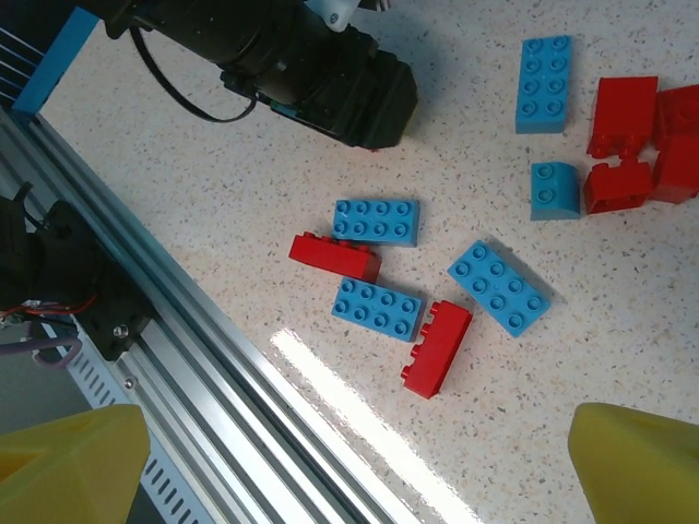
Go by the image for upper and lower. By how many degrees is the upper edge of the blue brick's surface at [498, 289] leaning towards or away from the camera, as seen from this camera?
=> away from the camera by 6 degrees
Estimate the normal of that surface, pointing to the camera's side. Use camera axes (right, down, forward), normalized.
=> (-0.37, -0.17, -0.91)
